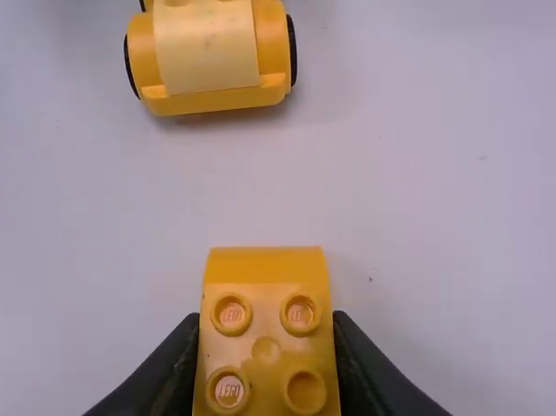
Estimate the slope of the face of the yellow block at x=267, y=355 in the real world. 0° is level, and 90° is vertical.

6°.

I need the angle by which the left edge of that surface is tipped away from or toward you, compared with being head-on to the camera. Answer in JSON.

{"direction": "away", "degrees": 2}

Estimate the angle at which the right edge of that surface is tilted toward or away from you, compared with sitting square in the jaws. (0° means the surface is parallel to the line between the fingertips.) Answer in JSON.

{"direction": "toward", "degrees": 1}

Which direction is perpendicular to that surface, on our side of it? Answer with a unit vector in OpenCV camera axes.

(0.00, -0.38, -0.93)

